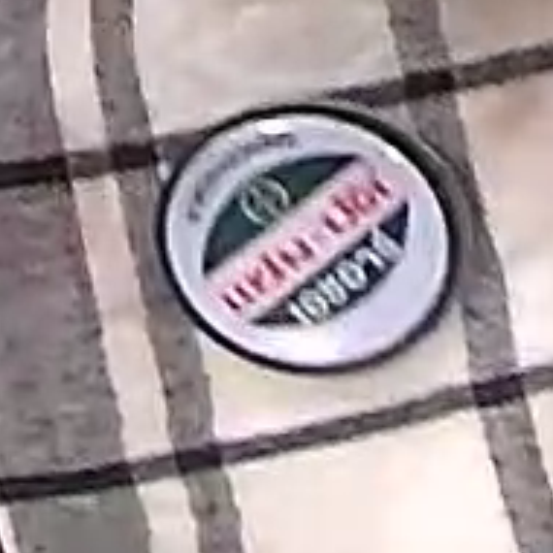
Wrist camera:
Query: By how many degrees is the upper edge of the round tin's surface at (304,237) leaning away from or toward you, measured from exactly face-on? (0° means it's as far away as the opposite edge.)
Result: 4° toward me
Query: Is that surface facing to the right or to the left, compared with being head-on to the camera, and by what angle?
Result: 9° to the left
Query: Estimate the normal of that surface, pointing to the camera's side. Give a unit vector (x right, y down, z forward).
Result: (-0.16, 0.09, -0.98)
